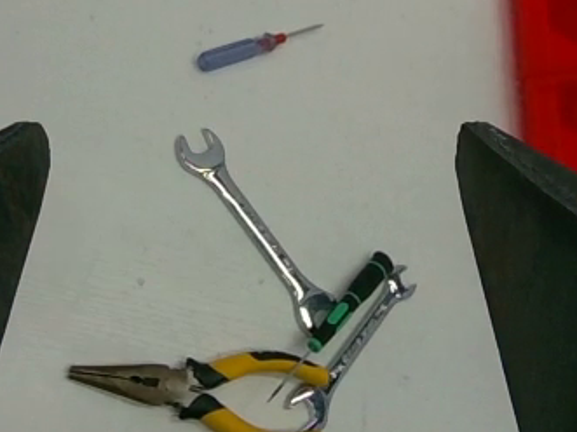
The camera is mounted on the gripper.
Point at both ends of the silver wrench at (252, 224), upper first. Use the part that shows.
(184, 132) and (324, 321)
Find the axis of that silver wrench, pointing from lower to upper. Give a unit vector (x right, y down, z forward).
[-0.60, -0.79, -0.11]
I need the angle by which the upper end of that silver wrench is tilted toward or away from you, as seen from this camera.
5° toward me
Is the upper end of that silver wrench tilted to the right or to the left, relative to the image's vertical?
To the left
